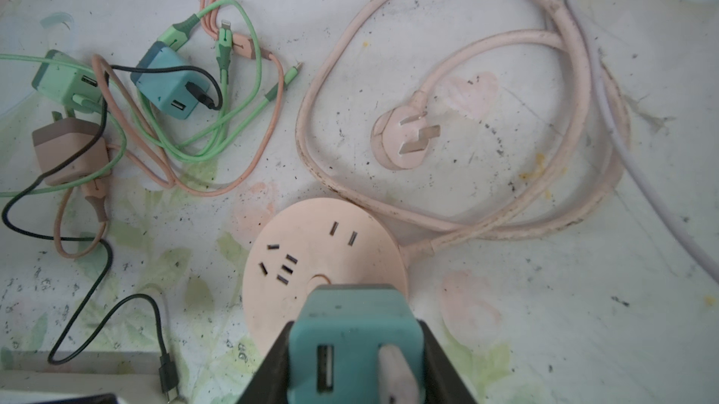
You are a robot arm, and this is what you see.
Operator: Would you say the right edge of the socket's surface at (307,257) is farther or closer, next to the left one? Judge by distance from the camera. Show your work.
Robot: Normal (right, down, forward): x=-0.21, y=-0.12, z=-0.97
Result: Closer
